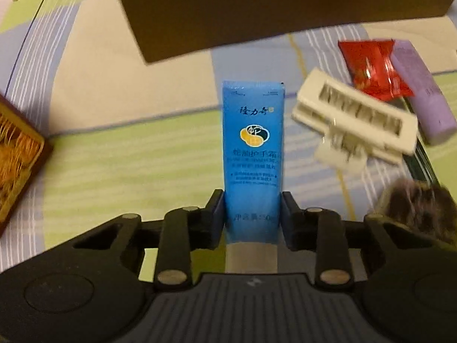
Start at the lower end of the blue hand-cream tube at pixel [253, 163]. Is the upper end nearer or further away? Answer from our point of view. nearer
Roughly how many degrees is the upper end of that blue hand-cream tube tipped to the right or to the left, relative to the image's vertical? 2° to the right
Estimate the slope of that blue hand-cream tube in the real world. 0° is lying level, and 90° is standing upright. 43°
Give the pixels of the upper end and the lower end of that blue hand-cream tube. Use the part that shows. [256, 81] and [249, 244]
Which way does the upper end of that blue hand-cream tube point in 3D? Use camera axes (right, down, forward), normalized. (0.00, -0.89, -0.45)
